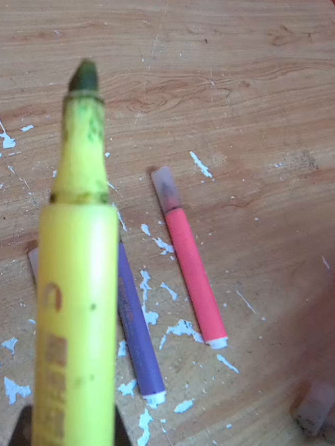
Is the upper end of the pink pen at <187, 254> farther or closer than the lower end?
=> Farther.
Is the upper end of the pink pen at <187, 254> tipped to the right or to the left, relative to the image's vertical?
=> To the left.
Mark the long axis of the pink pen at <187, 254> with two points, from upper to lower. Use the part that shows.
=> <158, 168> and <219, 348>
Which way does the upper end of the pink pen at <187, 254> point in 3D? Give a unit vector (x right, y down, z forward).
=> x=-0.31, y=-0.91, z=0.26
